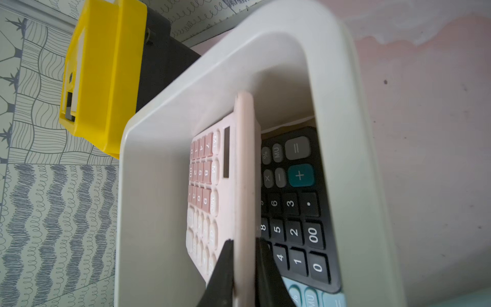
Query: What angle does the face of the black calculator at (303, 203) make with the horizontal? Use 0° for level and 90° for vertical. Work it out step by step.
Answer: Normal (right, down, forward): [-0.68, -0.05, -0.73]
Up: [-0.59, -0.07, -0.81]
Result: 7 degrees.
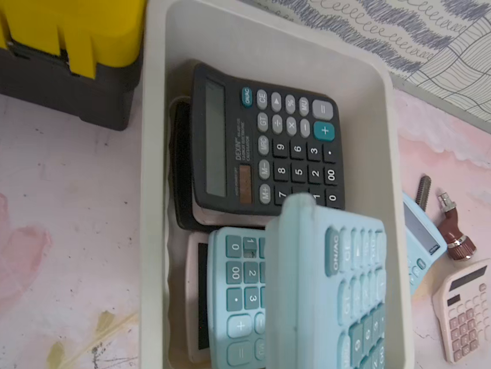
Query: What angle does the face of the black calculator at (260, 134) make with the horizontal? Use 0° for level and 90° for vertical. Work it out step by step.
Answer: Normal (right, down, forward): [0.23, -0.31, -0.92]
Up: [0.28, -0.31, -0.91]
Result: 3 degrees.
